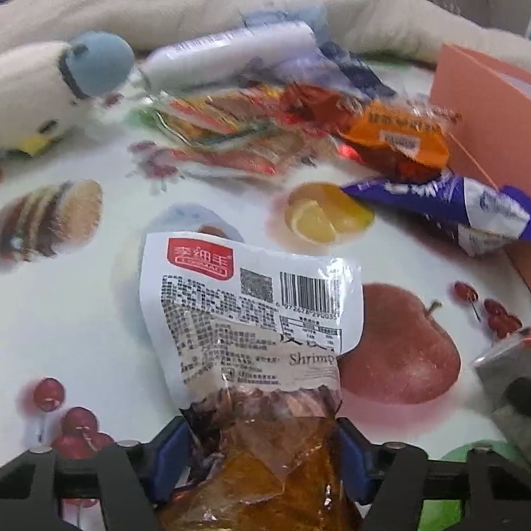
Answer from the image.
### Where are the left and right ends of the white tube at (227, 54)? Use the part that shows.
(142, 81) and (314, 36)

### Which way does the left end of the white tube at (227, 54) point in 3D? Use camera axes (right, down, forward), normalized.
[-0.88, 0.40, -0.25]

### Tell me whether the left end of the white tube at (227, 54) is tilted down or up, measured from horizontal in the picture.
Down.

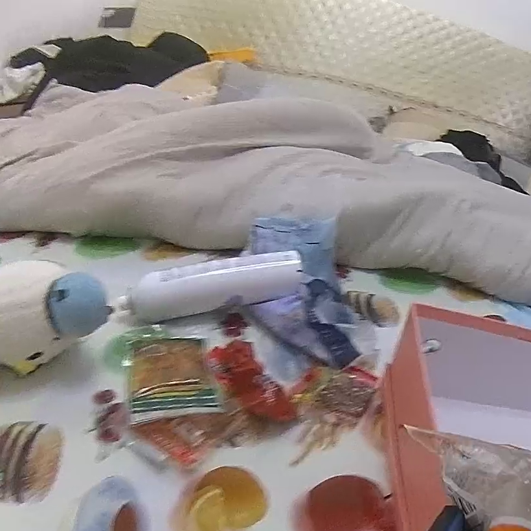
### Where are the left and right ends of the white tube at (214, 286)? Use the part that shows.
(127, 305) and (304, 271)

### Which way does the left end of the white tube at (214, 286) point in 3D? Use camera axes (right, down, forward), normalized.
[-0.98, 0.11, -0.19]

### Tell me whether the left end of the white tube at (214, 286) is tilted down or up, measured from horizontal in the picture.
Down.

